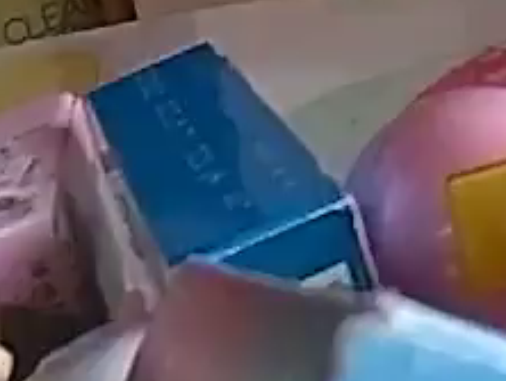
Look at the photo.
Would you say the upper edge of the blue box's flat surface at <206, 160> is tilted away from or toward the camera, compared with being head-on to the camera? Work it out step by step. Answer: Normal (right, down, forward): [-0.32, -0.88, -0.35]
Result: away from the camera
